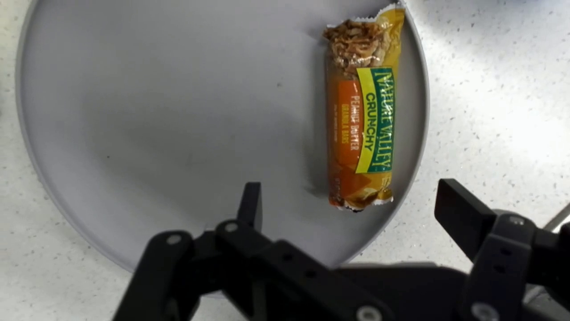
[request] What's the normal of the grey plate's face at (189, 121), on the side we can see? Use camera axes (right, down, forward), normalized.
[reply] x=0.02, y=0.29, z=-0.96
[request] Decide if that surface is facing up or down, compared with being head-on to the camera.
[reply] down
